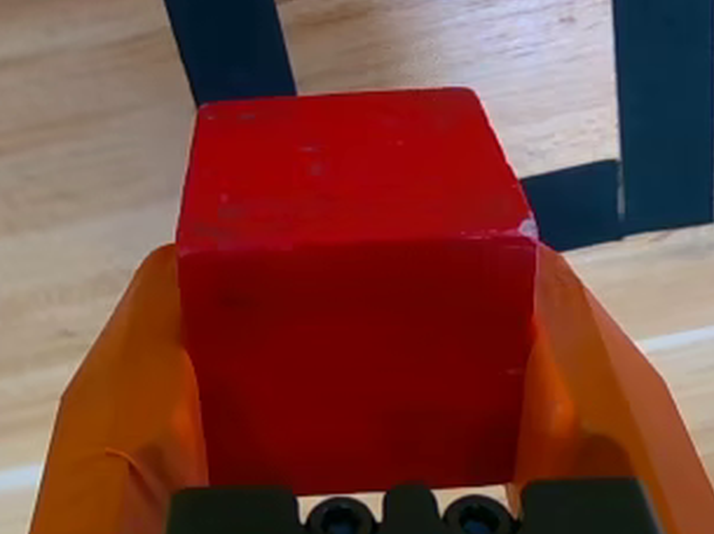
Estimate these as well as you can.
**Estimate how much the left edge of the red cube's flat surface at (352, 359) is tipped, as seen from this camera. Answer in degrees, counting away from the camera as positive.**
-4

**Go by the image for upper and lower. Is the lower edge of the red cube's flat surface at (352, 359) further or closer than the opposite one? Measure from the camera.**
Further.

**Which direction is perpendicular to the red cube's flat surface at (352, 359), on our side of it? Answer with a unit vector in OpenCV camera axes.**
[0.07, 0.52, -0.85]

